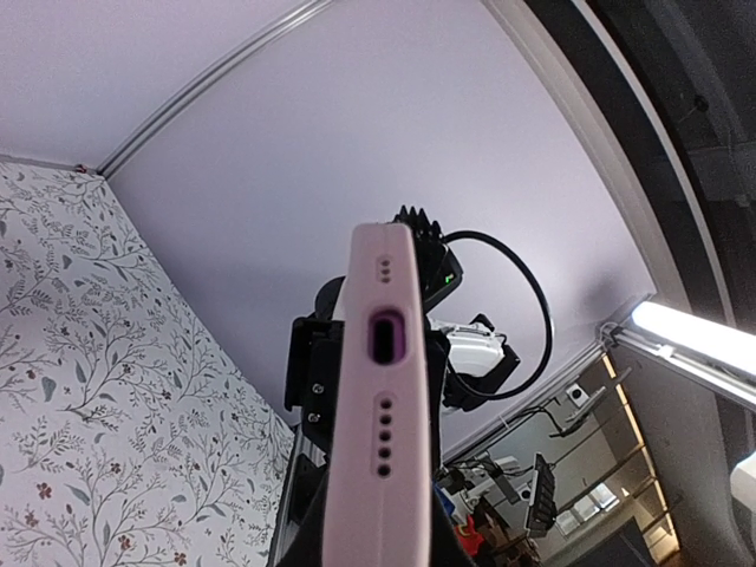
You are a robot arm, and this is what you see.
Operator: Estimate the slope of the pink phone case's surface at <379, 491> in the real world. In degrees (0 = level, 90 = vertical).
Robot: 66 degrees
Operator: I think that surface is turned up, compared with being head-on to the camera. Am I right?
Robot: yes
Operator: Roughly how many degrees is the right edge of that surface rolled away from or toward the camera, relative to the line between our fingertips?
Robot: 0 degrees
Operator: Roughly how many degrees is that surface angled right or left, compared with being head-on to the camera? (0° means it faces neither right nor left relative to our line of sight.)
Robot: 0 degrees
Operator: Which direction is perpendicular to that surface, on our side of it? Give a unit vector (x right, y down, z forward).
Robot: (0.00, -0.64, -0.77)
